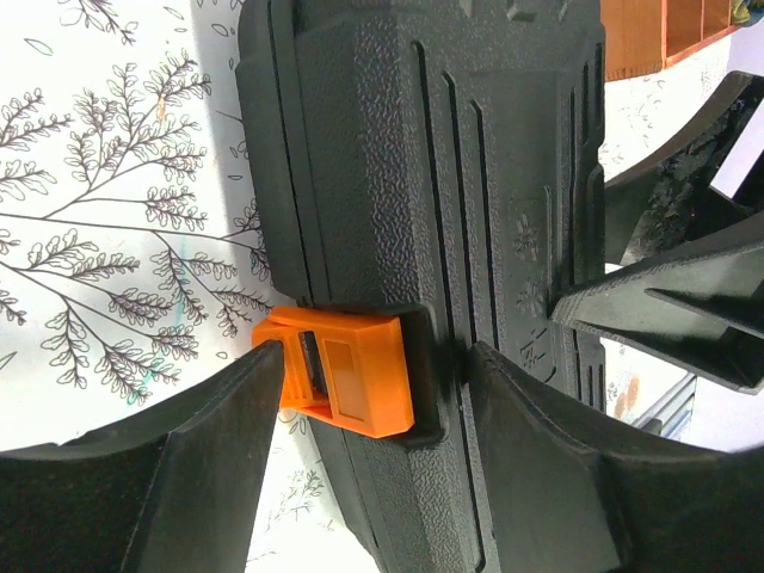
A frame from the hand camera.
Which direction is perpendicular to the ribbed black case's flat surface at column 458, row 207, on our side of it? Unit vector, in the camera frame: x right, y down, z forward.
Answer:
[0.69, 0.12, -0.71]
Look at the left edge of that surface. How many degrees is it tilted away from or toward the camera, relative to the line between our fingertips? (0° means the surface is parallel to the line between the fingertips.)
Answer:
44 degrees toward the camera
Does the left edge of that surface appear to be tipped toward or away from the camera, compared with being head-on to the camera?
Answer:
toward the camera
